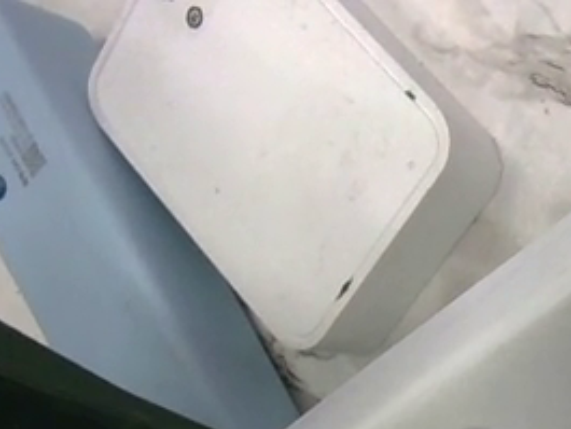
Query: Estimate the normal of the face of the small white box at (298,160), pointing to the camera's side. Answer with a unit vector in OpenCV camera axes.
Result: x=-0.68, y=-0.18, z=-0.71
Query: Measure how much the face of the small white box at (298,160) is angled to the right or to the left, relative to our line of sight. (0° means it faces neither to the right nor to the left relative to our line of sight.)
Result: Left by 43 deg.
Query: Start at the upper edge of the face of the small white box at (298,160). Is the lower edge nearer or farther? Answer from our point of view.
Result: Nearer.
